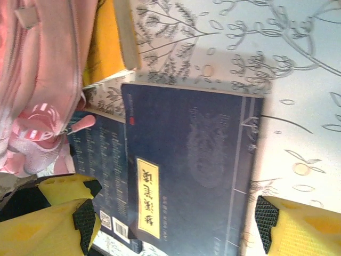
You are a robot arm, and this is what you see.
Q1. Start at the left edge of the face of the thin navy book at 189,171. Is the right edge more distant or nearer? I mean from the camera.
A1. nearer

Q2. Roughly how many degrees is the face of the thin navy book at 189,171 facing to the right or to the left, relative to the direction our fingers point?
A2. to the left by 40 deg

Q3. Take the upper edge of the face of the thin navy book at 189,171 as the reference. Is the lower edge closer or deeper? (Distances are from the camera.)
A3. deeper

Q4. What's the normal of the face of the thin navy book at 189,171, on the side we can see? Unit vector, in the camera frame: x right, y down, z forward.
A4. (-0.64, 0.24, -0.73)

